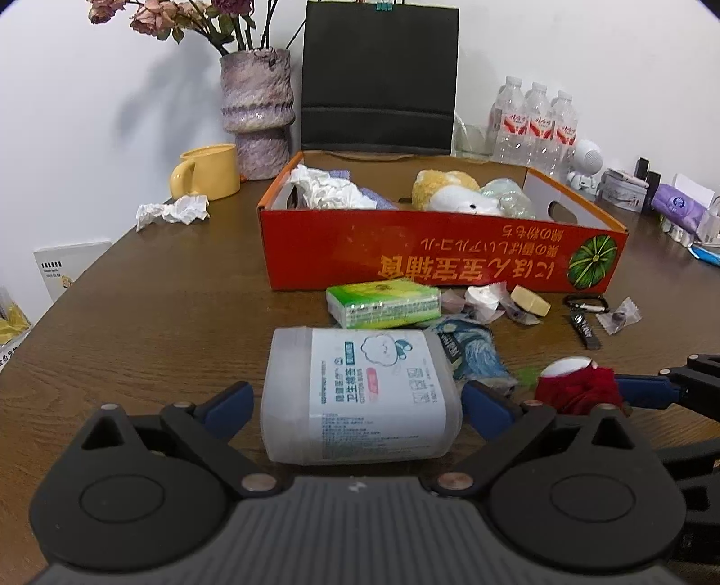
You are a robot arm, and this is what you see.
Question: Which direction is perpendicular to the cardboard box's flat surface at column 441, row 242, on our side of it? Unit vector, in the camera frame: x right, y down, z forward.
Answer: [0.03, 0.61, -0.79]

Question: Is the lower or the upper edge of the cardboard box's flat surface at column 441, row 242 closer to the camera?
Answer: Upper.

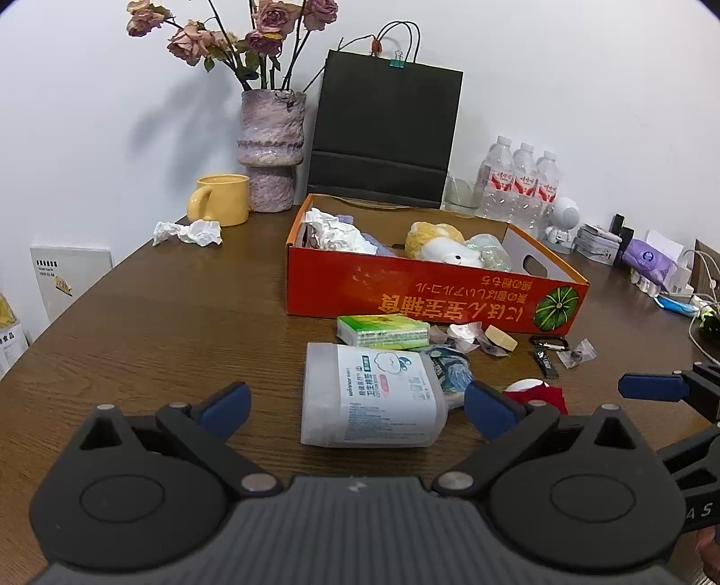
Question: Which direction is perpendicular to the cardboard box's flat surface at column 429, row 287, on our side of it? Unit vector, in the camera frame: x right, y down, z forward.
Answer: [0.04, 0.52, -0.86]

